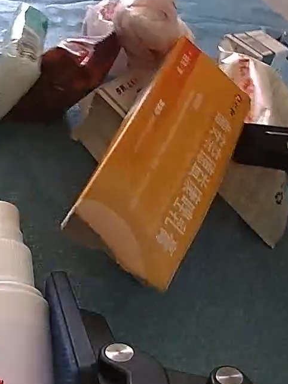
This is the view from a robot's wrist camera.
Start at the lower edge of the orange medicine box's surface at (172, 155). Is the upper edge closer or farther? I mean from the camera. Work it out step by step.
Normal (right, down, forward): [0.55, -0.20, -0.81]
Result: farther
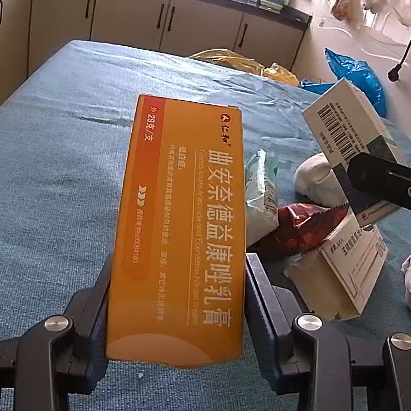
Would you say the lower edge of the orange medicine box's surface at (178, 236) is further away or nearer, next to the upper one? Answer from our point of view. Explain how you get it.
Normal (right, down, forward): [0.31, -0.40, -0.86]
Result: nearer
